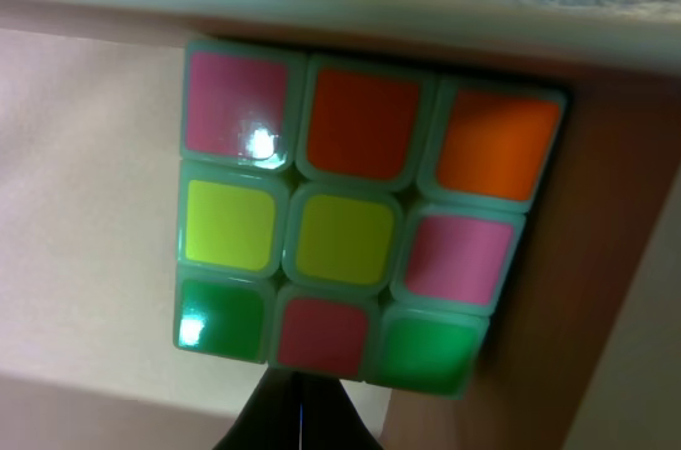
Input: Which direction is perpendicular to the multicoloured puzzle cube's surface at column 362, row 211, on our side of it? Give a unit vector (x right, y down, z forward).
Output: x=-0.01, y=0.31, z=-0.95
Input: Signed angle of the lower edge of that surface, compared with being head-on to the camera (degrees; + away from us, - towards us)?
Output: 16
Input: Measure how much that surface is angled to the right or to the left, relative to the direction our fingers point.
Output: 6° left
